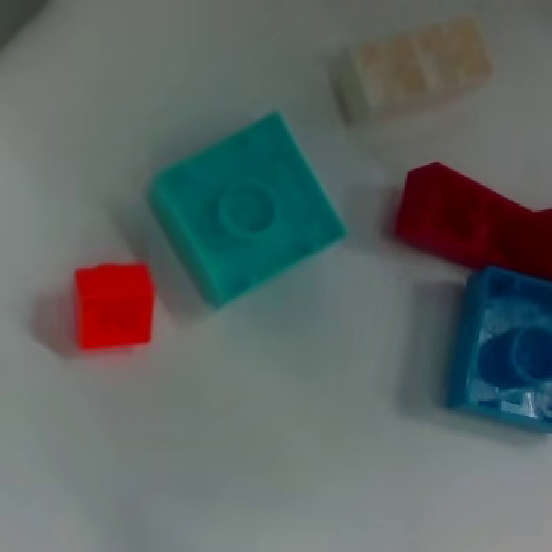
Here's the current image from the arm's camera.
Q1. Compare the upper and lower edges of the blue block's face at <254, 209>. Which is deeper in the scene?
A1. Upper

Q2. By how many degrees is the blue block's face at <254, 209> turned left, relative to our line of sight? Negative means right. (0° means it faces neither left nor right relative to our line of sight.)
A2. -15

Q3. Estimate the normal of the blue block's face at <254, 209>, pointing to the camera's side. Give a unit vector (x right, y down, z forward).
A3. (0.28, -0.17, -0.95)

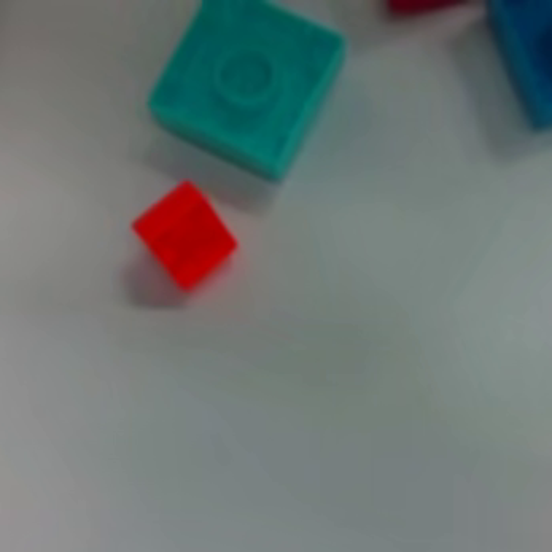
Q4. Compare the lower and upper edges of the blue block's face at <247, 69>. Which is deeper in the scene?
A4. Upper

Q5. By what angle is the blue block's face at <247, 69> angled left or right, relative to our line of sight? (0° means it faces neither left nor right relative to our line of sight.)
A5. Left by 6°

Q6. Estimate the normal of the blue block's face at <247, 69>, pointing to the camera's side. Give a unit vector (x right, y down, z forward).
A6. (-0.07, -0.23, -0.97)

